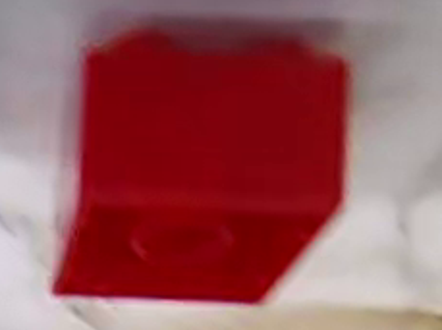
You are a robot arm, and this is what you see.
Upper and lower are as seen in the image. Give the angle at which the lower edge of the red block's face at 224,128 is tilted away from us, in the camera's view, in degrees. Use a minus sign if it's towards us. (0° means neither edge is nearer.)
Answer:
-37
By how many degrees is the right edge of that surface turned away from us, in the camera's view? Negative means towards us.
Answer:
20
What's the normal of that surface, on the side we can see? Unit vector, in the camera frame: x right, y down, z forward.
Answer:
[0.28, -0.55, -0.79]
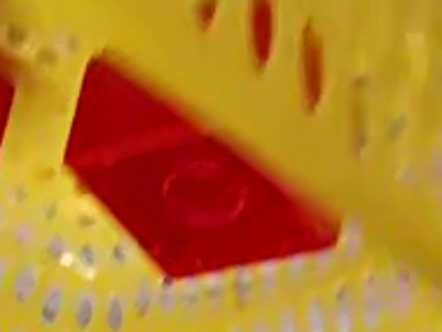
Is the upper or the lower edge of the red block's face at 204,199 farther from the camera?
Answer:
Lower.
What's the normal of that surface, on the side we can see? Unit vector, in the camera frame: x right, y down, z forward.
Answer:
[-0.13, 0.76, -0.63]
